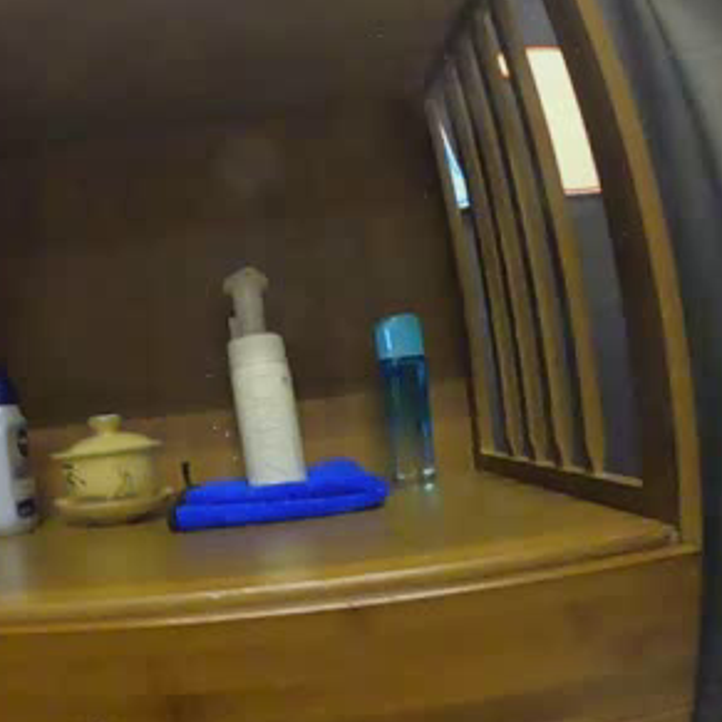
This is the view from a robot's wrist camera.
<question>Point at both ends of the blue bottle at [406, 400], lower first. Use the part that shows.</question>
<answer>[414, 486] and [395, 313]</answer>
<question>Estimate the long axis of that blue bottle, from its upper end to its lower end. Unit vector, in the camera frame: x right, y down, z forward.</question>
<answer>x=0.11, y=0.99, z=0.00</answer>
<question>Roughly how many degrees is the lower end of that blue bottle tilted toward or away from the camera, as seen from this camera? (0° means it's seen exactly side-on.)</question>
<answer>Away by 3°.</answer>
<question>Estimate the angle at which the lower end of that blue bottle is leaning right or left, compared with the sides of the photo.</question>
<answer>Right by 6°.</answer>
